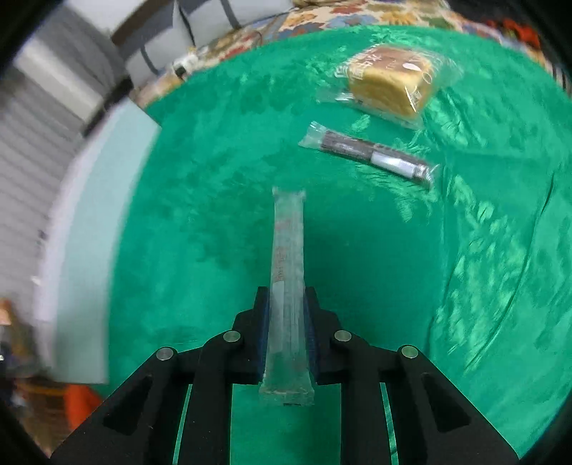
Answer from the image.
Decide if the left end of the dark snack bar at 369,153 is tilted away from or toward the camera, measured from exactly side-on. Away.
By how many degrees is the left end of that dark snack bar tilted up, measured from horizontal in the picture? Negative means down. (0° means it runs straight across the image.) 19
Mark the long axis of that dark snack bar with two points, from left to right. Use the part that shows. 301,134 and 434,179
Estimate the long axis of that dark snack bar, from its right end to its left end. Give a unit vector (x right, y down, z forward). (-0.73, -0.44, 0.53)
